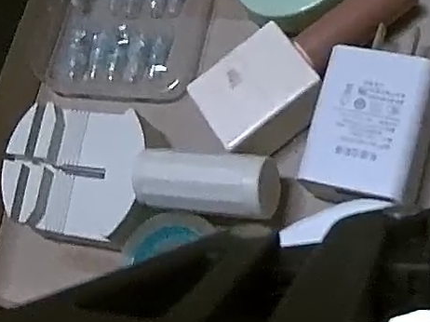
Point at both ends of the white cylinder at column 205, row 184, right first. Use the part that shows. column 280, row 190 and column 131, row 176
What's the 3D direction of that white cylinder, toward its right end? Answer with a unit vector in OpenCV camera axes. (0.90, 0.05, -0.44)
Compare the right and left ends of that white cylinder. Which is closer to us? The right end
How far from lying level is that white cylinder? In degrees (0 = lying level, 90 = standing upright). 0 degrees
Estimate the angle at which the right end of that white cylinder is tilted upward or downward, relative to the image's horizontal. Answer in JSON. {"direction": "down", "degrees": 5}
